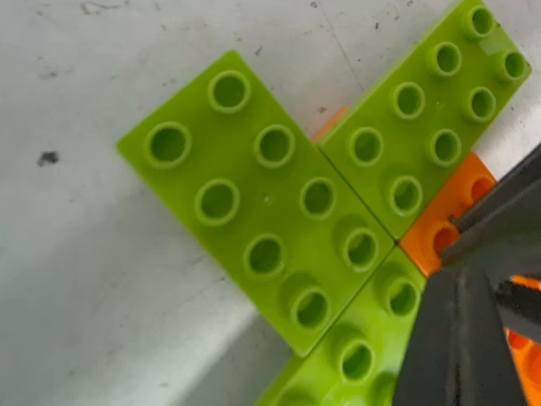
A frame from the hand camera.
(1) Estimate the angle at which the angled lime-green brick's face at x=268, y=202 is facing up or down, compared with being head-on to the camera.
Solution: 8° down
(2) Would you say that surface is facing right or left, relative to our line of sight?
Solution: right
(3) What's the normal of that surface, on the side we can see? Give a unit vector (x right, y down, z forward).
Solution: [0.21, 0.13, -0.97]
